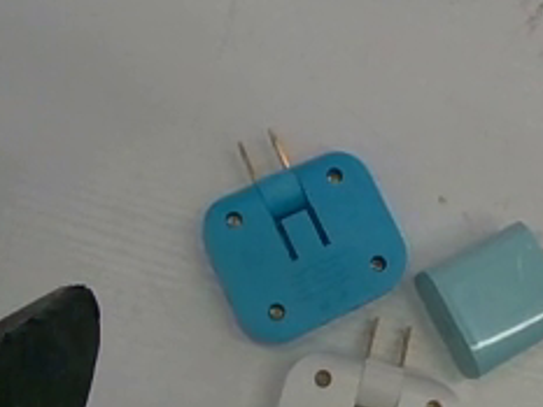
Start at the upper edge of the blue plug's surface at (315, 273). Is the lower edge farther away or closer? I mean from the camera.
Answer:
Closer
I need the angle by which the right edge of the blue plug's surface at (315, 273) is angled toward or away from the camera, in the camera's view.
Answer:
4 degrees away from the camera
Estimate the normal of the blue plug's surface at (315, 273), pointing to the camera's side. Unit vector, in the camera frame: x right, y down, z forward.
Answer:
(0.02, -0.23, -0.97)
